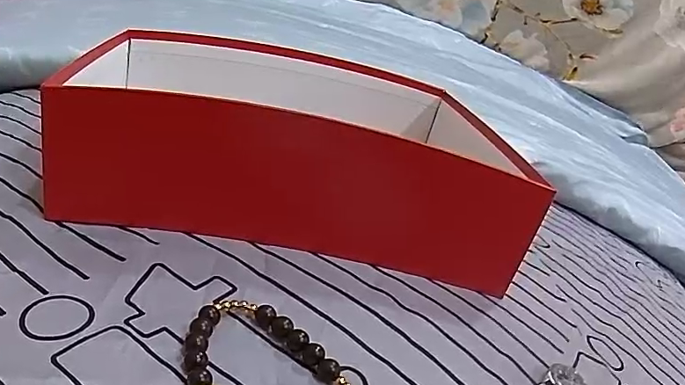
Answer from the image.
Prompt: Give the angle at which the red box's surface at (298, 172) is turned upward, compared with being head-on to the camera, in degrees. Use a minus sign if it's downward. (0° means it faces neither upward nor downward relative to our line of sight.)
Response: -24

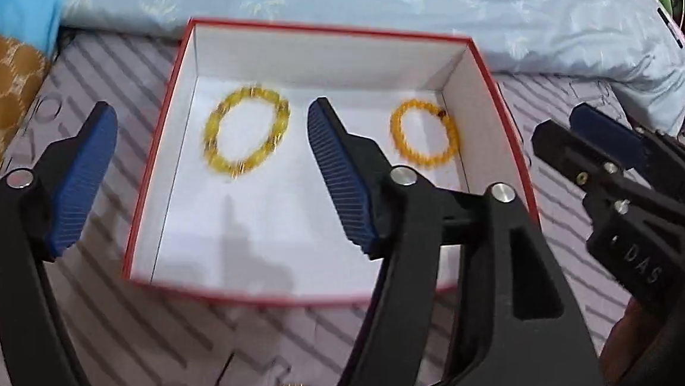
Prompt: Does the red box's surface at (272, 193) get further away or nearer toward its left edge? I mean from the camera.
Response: Nearer.

